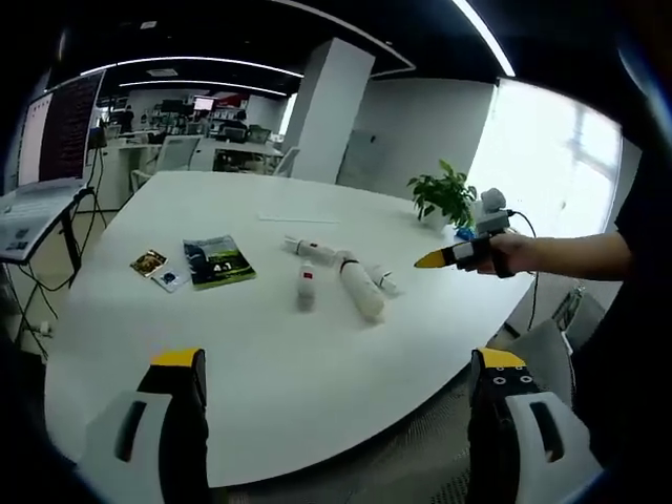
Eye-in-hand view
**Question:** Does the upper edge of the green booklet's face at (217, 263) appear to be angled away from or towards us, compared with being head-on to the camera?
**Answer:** Away from us

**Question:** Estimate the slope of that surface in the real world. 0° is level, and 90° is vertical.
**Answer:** 1°

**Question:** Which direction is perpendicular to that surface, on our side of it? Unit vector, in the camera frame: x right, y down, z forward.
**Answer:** x=0.28, y=-0.85, z=-0.45

